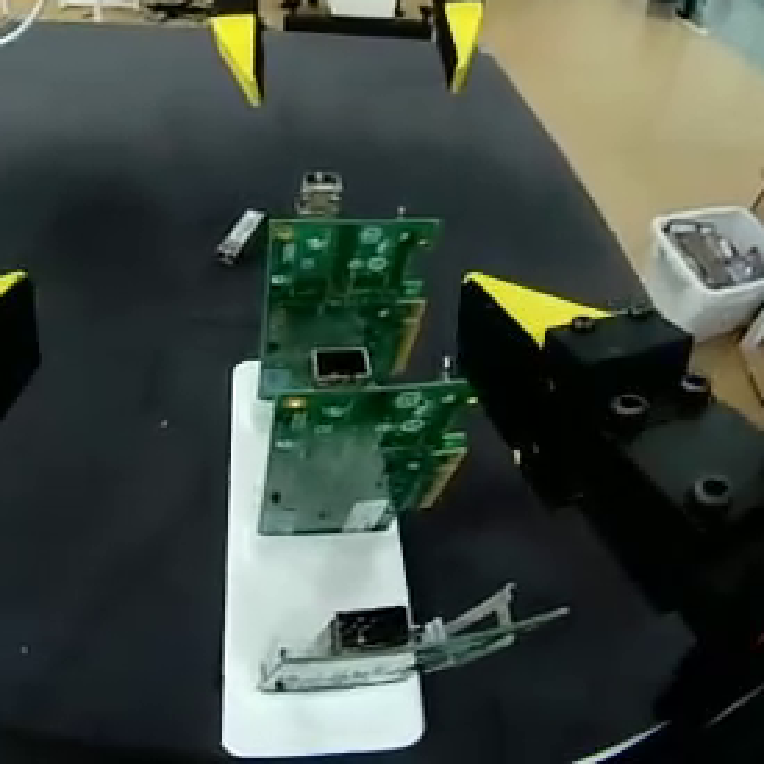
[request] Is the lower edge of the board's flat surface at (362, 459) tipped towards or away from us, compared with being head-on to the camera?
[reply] Away
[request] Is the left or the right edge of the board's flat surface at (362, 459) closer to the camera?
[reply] Left
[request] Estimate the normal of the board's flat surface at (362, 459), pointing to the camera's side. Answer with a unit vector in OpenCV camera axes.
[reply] (0.17, 0.80, -0.57)
